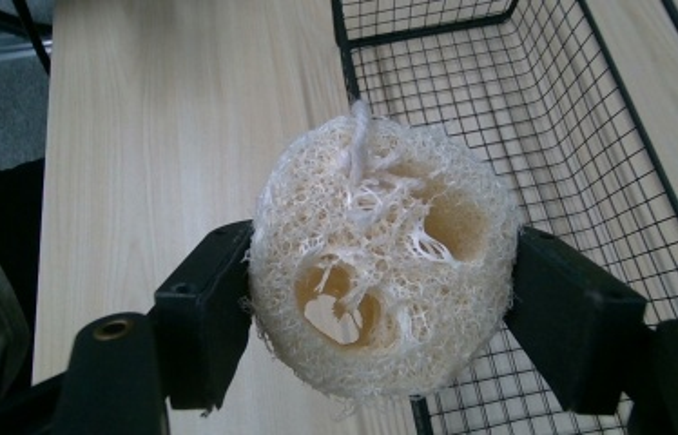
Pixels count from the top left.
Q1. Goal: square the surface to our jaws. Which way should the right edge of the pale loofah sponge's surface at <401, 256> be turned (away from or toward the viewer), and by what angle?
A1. turn it 9° toward the viewer

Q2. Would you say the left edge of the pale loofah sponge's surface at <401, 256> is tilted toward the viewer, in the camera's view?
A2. yes

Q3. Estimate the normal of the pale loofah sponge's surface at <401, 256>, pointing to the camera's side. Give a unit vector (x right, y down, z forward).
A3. [0.17, 0.00, -0.99]

